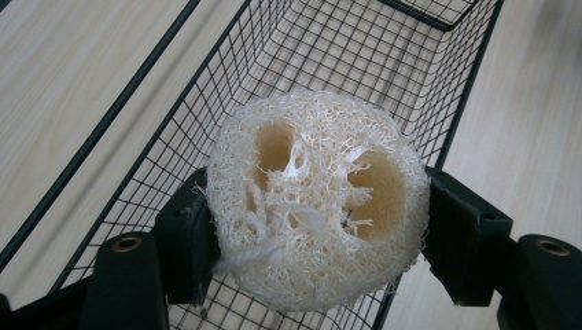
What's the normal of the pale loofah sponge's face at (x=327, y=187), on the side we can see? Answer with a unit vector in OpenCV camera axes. [0.10, -0.30, -0.95]
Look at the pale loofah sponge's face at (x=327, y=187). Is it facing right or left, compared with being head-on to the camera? Right
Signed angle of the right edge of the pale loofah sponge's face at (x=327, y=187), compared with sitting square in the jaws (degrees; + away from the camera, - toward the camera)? 6
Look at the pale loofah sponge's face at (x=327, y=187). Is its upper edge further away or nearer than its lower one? Further away
